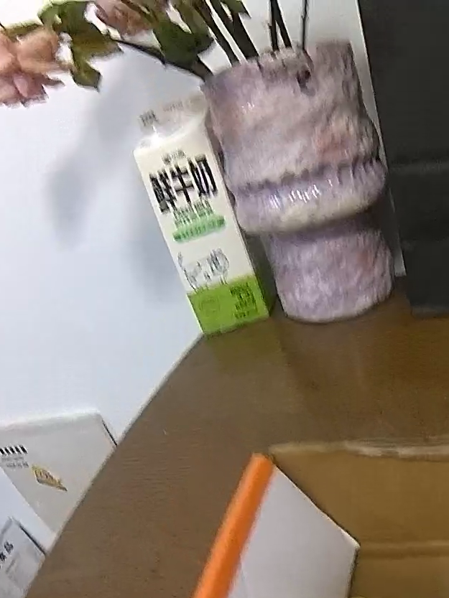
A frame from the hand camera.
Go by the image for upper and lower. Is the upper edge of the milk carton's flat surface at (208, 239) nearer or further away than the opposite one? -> Nearer
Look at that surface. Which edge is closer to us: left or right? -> Right
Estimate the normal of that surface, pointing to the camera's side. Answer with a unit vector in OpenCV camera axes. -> x=-0.21, y=0.39, z=-0.90
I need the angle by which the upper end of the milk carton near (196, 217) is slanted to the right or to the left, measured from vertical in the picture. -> Left by 20 degrees
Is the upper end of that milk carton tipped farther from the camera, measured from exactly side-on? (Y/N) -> N
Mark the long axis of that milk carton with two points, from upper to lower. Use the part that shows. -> (159, 106) and (238, 328)
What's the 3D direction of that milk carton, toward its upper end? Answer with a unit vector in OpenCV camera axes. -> x=-0.36, y=-0.88, z=-0.29
